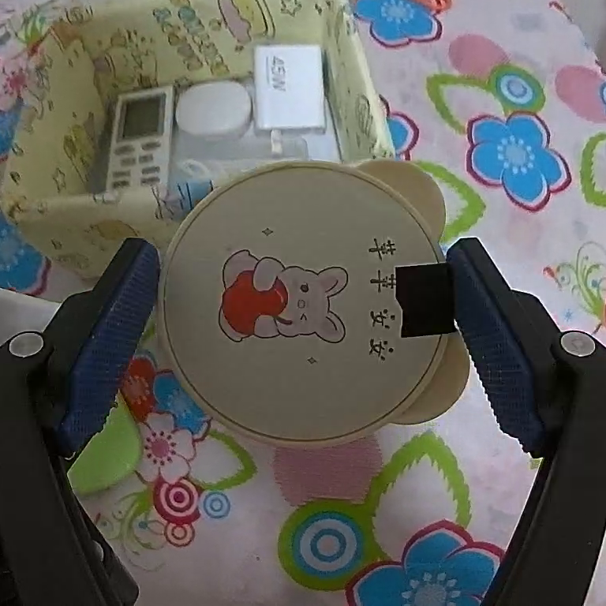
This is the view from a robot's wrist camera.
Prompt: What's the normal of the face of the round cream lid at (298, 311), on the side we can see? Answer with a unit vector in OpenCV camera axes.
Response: (-0.10, 0.00, -0.99)

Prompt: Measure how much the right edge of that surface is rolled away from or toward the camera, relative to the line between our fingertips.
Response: 6 degrees toward

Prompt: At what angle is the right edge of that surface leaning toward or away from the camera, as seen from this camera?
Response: 6 degrees toward

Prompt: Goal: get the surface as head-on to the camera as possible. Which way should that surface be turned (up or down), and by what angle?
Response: turn it 1 degree up

